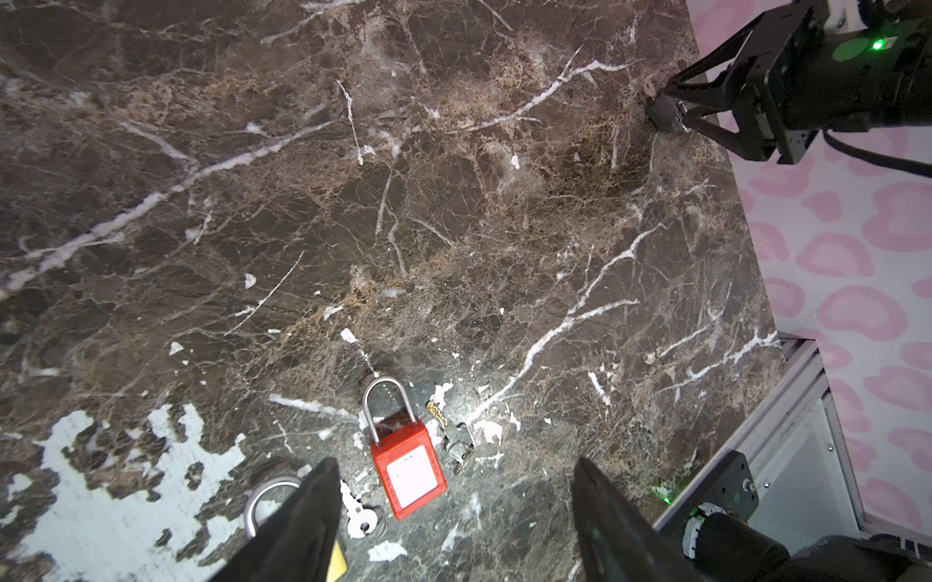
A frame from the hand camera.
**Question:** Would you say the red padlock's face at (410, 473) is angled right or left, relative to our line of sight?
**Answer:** Right.

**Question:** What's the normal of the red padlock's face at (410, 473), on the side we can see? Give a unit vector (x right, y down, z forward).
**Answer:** x=0.40, y=-0.03, z=-0.92

